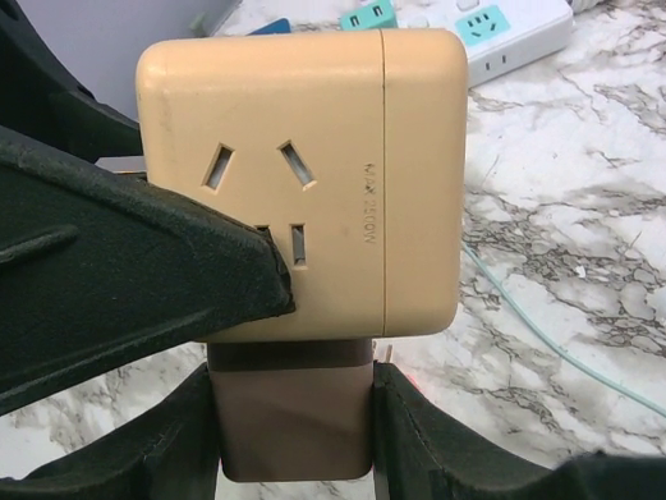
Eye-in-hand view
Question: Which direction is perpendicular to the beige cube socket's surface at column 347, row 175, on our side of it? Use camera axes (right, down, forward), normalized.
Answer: x=0.01, y=0.17, z=-0.99

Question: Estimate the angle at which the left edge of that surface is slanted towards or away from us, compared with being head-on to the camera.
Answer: Towards by 2 degrees.

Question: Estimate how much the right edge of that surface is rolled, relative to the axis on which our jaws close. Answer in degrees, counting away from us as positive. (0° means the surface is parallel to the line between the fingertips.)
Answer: 0

